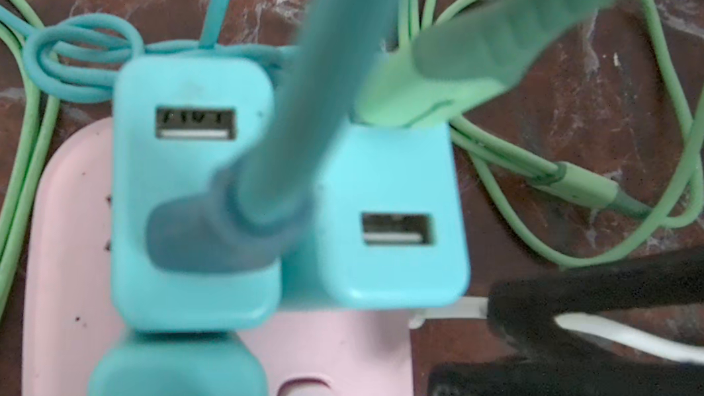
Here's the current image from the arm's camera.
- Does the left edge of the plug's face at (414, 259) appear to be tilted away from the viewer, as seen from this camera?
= No
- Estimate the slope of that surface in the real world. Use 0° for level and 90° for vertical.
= 3 deg
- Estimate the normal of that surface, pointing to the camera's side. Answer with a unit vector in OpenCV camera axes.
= [0.50, -0.21, -0.84]
